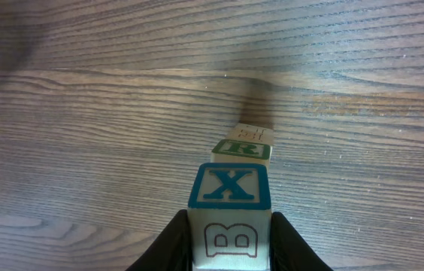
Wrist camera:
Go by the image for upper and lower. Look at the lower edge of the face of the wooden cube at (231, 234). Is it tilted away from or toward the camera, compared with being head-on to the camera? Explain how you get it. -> Normal (right, down, forward): (-0.14, 0.28, -0.95)
Result: Away.
